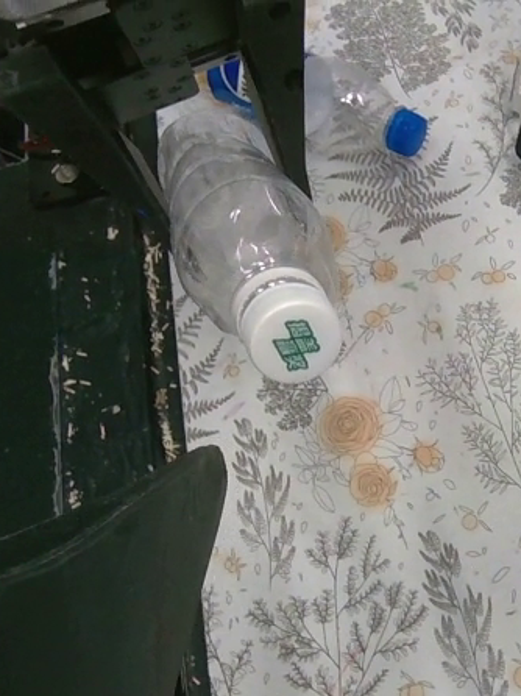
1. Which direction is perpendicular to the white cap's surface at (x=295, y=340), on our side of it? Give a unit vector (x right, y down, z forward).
x=0.17, y=0.47, z=-0.87
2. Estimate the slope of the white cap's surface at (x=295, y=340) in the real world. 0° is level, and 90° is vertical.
60°.
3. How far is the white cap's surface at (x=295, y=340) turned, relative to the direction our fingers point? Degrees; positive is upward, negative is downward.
17
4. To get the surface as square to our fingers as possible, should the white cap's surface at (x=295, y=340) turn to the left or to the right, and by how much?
Turn it 22° left.
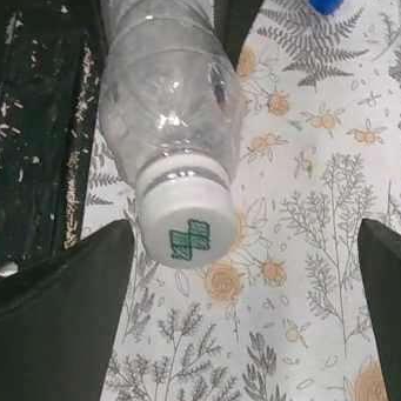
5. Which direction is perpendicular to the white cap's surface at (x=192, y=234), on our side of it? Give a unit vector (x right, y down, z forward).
x=0.13, y=0.63, z=-0.76
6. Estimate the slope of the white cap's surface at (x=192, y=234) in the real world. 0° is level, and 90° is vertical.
54°.
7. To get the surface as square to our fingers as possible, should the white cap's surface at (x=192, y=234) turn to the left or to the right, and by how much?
Turn it 13° left.
